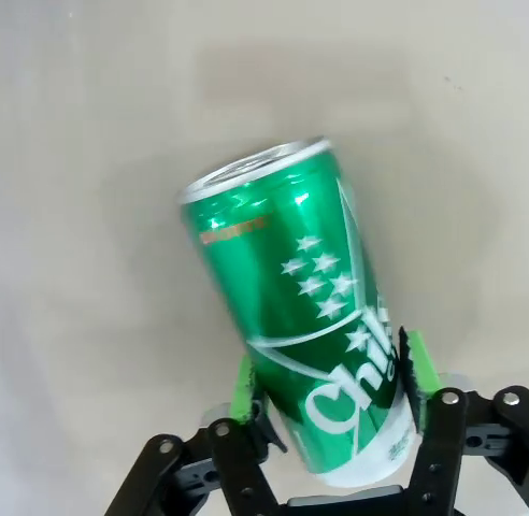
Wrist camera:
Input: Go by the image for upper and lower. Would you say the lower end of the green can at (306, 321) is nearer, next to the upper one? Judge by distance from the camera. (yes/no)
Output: no
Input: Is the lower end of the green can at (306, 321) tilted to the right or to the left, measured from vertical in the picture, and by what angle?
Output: 22° to the right
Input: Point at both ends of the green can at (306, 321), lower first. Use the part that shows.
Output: (373, 482) and (242, 158)
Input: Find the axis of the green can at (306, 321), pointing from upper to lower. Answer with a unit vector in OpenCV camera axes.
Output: x=0.36, y=0.89, z=0.28
